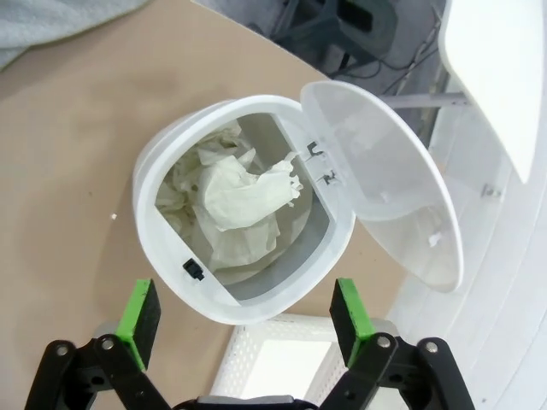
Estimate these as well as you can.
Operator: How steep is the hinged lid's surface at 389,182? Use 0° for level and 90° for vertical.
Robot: 76°
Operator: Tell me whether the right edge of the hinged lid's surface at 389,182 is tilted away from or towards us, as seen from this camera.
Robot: Towards
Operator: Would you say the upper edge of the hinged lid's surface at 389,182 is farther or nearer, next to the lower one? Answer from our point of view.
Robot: Nearer
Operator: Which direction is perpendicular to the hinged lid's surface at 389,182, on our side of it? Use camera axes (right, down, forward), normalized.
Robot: [-0.85, 0.53, -0.03]
